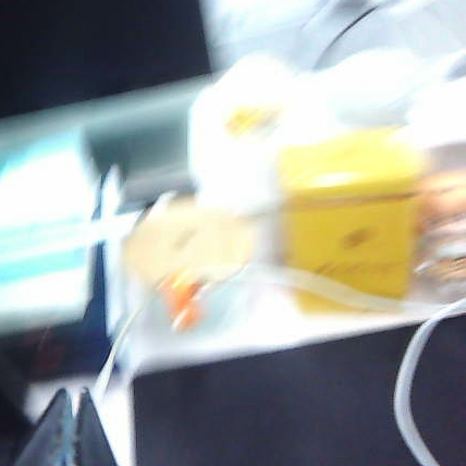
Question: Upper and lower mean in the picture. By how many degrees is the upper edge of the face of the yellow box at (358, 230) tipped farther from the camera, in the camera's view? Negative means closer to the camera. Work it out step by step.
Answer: Normal (right, down, forward): [-0.03, 0.67, -0.74]
Result: -42

